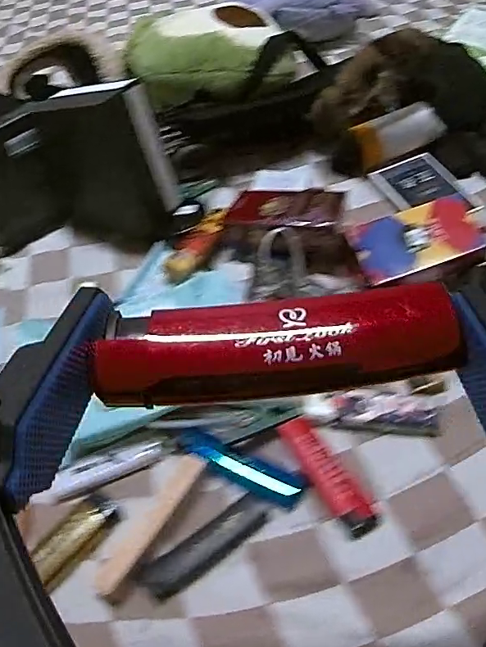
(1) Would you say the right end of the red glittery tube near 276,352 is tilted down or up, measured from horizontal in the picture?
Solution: up
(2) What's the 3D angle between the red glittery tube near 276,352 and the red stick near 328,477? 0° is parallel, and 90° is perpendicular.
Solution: 70 deg
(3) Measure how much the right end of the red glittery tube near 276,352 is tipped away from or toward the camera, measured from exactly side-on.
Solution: away from the camera by 4 deg
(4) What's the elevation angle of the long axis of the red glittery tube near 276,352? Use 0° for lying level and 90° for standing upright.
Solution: 1 deg
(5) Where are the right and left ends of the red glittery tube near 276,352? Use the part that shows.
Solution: 461,315 and 88,372
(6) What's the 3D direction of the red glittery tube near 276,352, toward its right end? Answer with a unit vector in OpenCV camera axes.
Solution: x=0.99, y=-0.14, z=0.01
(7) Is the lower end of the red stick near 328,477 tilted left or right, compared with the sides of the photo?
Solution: right
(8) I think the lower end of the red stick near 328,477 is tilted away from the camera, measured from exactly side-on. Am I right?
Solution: nope
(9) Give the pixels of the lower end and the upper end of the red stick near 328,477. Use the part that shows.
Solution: 369,531 and 287,421
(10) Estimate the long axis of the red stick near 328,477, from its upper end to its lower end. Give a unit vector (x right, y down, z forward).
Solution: x=0.45, y=0.67, z=-0.59
